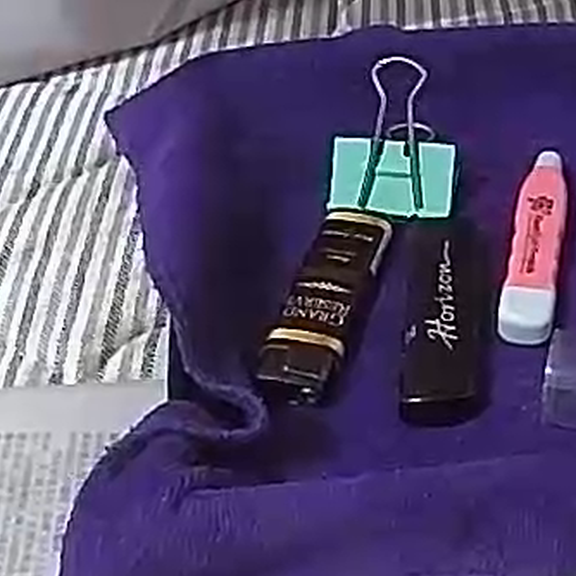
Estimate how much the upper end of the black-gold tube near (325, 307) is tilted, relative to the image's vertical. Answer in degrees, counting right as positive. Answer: 24
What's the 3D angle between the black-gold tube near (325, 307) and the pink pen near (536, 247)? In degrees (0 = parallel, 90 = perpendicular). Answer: 5°
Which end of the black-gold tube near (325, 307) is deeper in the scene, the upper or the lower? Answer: the upper end
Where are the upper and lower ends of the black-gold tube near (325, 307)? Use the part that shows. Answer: (369, 210) and (282, 405)
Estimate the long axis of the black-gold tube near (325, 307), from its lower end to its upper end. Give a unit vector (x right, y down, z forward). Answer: x=0.32, y=-0.66, z=0.68
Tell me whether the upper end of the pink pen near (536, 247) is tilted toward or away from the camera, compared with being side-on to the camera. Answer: away from the camera
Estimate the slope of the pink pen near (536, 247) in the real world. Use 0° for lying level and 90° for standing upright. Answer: 2°
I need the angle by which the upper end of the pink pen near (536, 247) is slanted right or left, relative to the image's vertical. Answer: 8° right
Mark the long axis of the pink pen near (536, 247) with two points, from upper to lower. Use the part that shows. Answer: (549, 149) and (523, 346)
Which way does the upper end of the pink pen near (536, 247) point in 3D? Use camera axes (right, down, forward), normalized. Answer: x=0.24, y=-0.68, z=0.70
